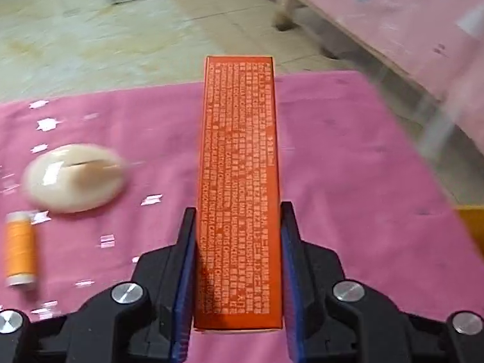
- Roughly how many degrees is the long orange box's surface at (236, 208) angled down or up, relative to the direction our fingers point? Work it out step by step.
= Normal (right, down, forward): (-0.01, -0.36, -0.93)
Fingers: (-0.02, -0.41, 0.91)
Result: 45° up
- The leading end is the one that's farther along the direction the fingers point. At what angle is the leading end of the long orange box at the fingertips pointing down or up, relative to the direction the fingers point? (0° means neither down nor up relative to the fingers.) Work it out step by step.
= Ends: upper (239, 55); lower (236, 332)
Axis, lower to upper (right, down, forward): (0.01, -0.93, 0.36)
Fingers: (-0.02, -0.41, 0.91)
Result: 45° up
